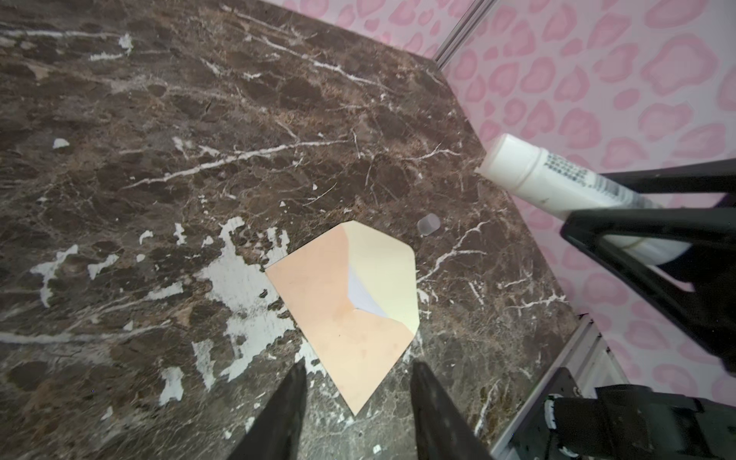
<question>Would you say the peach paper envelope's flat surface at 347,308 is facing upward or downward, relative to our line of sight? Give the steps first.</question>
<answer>Normal (right, down, forward): x=0.49, y=-0.40, z=-0.77
Result: upward</answer>
